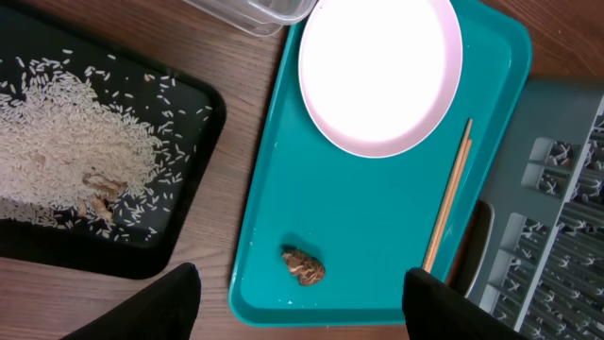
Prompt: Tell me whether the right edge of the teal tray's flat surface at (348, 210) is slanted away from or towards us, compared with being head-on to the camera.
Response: away

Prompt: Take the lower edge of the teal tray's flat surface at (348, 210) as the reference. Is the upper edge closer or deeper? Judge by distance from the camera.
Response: closer

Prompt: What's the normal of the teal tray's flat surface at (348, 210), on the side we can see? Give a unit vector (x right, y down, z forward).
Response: x=0.31, y=0.28, z=-0.91

